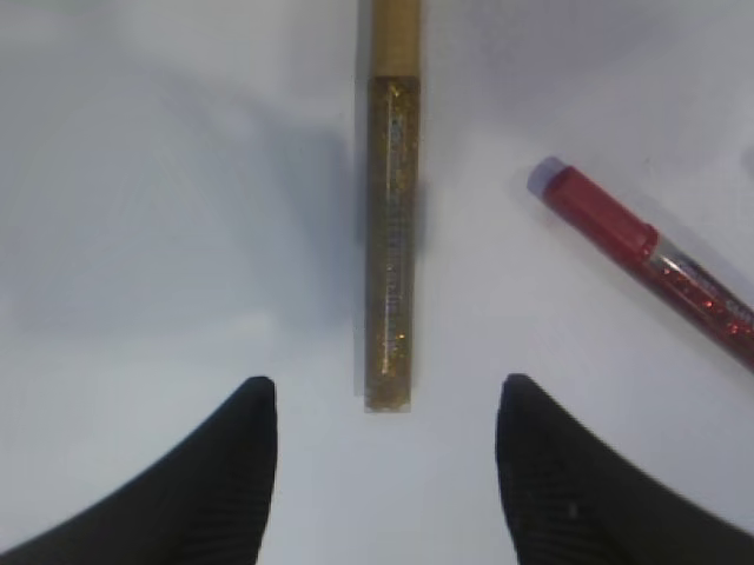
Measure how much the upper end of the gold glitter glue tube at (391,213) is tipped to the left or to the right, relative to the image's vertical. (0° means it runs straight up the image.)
2° to the right
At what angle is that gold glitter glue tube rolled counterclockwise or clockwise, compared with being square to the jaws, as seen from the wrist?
1° clockwise
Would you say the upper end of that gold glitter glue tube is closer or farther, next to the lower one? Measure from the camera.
closer
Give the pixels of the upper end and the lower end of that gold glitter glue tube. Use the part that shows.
(398,0) and (385,411)
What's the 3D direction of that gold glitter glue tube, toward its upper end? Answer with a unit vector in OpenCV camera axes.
[0.02, -0.96, -0.29]
